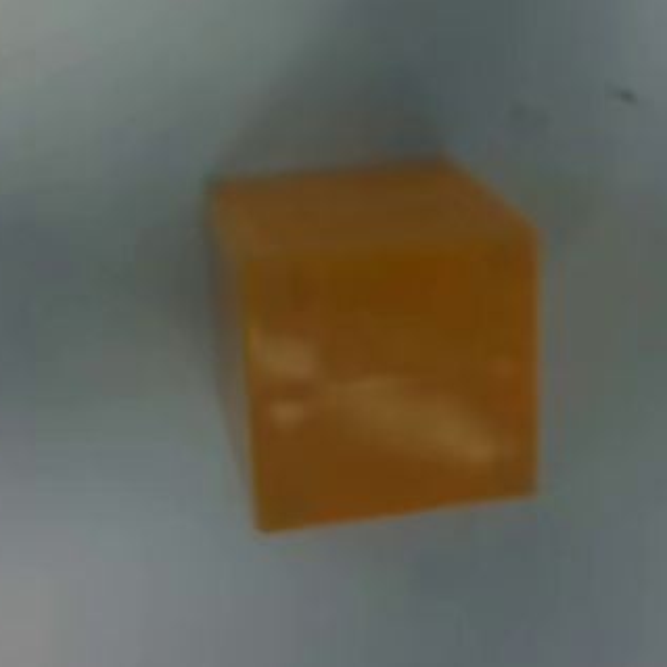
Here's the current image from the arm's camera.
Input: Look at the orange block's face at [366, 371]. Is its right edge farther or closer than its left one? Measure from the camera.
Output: Farther
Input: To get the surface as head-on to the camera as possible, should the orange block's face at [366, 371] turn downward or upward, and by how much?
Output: Turn it up by 22°
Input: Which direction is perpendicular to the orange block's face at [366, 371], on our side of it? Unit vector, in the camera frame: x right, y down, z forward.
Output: (0.21, 0.33, -0.92)
